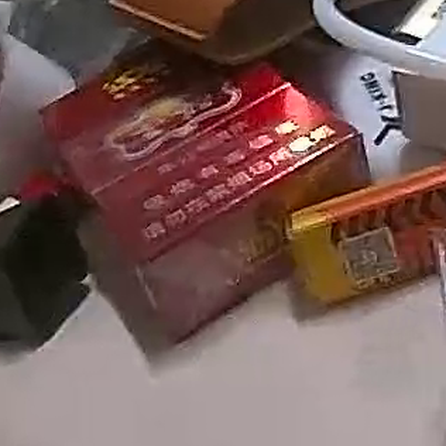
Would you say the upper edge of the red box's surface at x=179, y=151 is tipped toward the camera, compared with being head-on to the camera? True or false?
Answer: False
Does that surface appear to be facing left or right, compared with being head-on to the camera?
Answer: Left
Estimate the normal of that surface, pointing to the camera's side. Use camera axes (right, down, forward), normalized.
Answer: (-0.31, -0.75, -0.58)
